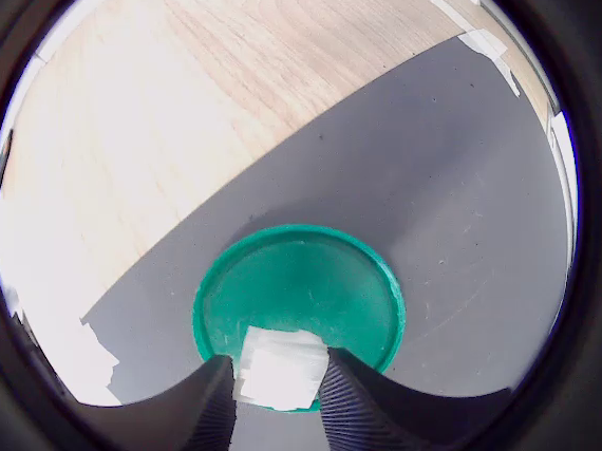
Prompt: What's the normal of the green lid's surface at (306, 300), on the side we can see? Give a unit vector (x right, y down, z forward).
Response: [0.01, -0.04, -1.00]

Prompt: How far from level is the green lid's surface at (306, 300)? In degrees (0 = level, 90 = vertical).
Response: 1 deg

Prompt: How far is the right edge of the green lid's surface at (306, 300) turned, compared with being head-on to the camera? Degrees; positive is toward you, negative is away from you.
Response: -2

